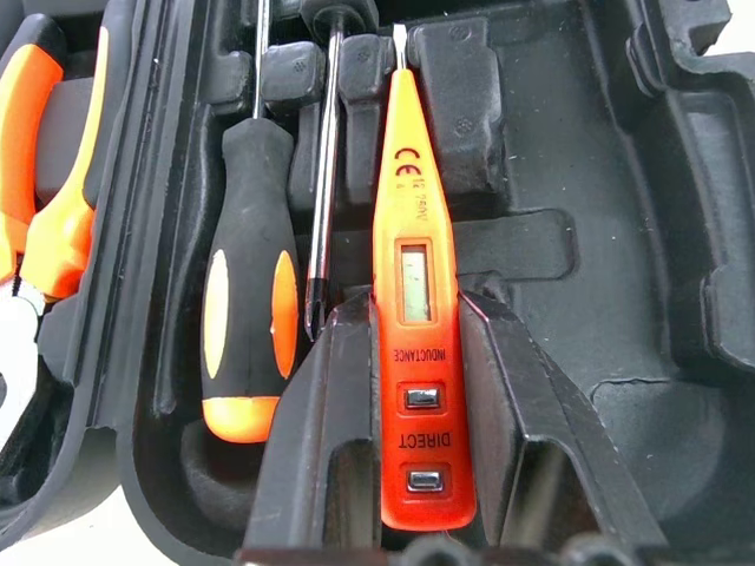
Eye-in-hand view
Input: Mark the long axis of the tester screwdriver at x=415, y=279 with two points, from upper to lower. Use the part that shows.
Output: x=397, y=26 and x=432, y=530
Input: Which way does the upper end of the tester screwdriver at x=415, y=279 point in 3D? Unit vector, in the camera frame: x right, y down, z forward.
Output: x=-0.03, y=-0.91, z=0.42
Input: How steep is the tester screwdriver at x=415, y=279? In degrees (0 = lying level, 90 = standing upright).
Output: 7 deg
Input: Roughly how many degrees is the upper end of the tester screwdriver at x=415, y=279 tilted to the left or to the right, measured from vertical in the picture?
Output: left by 4 deg
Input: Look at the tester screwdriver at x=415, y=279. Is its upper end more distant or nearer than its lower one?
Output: more distant
